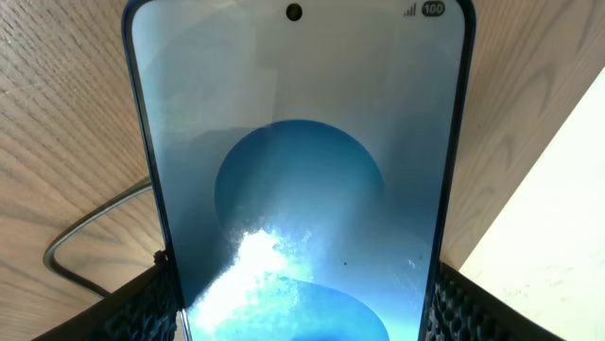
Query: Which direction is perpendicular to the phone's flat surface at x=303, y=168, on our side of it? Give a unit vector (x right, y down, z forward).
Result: (-0.05, 0.34, -0.94)
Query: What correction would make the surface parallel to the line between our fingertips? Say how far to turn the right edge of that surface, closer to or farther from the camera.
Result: Turn it 2 degrees farther from the camera.
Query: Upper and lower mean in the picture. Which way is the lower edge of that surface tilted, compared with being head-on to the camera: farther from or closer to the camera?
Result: Farther.
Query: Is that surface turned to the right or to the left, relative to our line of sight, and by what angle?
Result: 3 degrees left.
